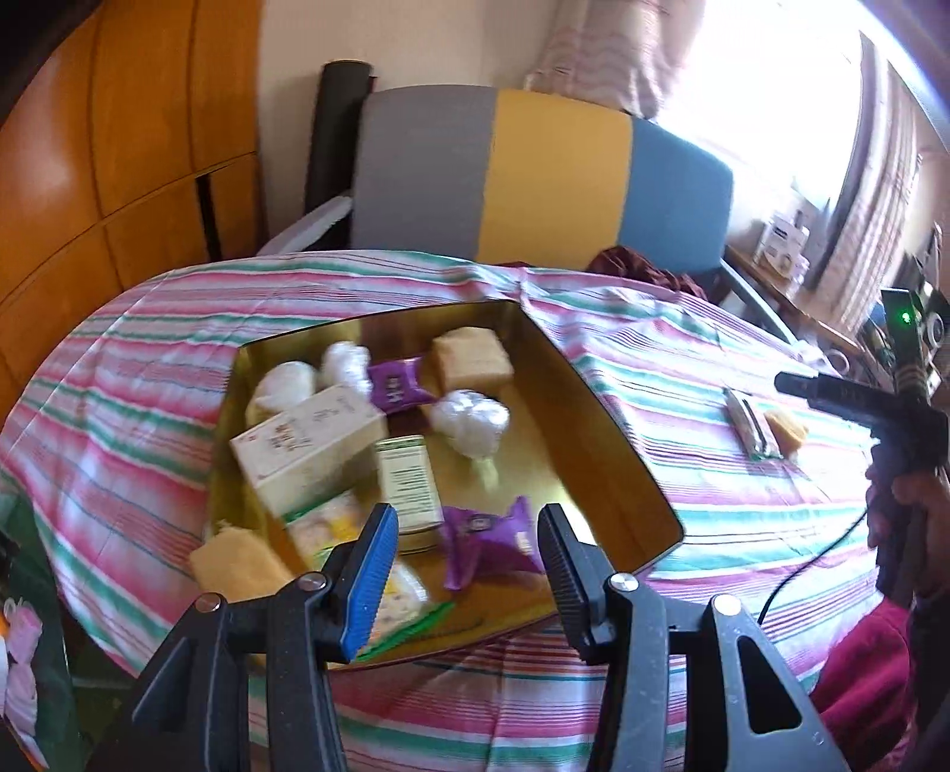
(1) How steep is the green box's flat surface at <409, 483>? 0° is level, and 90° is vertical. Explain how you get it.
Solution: Normal (right, down, forward): (0.09, -0.77, -0.63)
Up: (0.09, -0.74, -0.67)
Result: 3°
